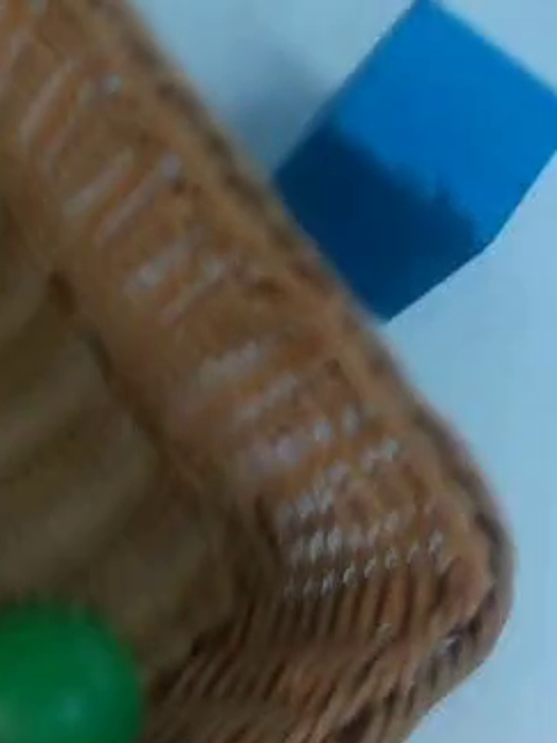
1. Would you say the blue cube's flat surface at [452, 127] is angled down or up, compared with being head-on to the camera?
Up.
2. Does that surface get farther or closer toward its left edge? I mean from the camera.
Closer.
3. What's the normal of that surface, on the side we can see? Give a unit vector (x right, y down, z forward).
[0.41, -0.32, -0.86]
